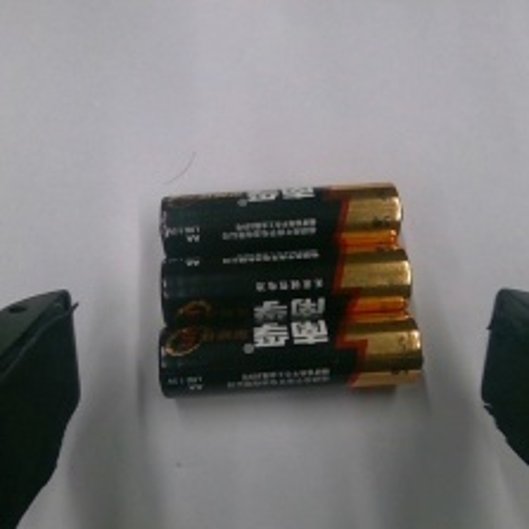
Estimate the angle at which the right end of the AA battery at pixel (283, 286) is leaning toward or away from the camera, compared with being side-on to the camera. Away by 5°
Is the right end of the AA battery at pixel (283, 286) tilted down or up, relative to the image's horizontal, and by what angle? Up by 4°
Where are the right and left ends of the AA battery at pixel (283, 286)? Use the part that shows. (411, 278) and (161, 294)
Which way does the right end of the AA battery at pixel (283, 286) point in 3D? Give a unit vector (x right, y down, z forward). (1.00, -0.07, 0.04)
